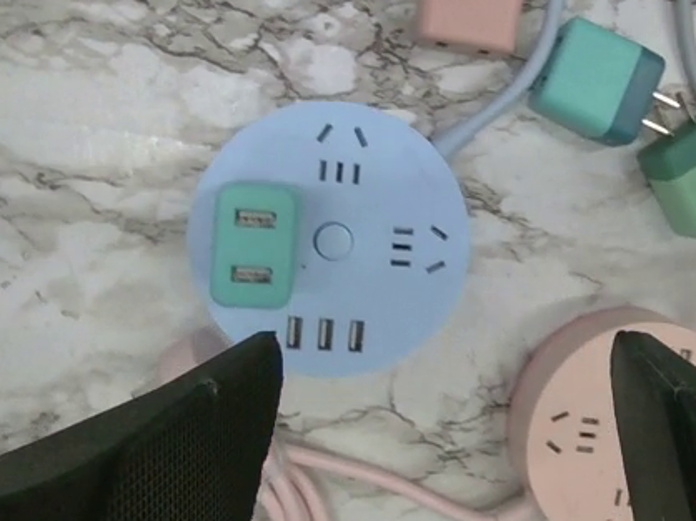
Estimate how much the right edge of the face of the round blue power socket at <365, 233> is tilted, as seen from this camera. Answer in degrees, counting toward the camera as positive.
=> -4
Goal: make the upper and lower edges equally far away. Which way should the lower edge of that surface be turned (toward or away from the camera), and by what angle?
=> Turn it 4° toward the camera.
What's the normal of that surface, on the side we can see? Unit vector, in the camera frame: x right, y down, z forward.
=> (0.05, 0.10, -0.99)
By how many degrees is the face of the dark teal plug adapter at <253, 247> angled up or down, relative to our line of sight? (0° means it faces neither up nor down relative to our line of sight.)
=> 5° down.
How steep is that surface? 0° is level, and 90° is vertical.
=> 2°.
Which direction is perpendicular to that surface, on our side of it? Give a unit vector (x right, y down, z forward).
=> (0.08, 0.10, -0.99)
